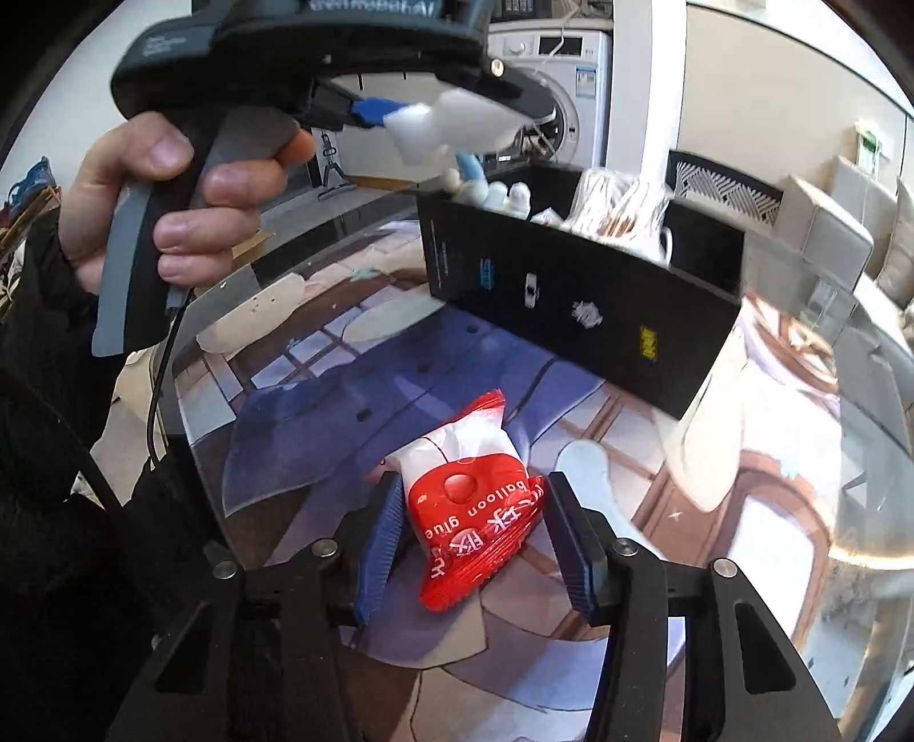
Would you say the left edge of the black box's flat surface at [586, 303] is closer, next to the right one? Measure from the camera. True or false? false
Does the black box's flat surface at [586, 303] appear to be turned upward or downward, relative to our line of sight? down
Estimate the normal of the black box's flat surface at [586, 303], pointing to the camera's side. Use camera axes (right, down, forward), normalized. x=-0.66, y=0.57, z=-0.48
